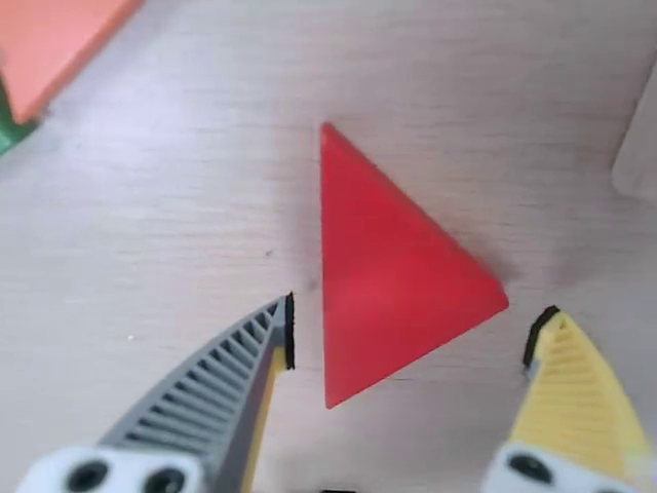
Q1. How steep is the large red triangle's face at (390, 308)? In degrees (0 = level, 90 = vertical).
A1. 8°.

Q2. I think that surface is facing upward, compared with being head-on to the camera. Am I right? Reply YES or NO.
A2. NO

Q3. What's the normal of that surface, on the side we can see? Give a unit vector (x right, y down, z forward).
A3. x=-0.11, y=0.53, z=-0.84

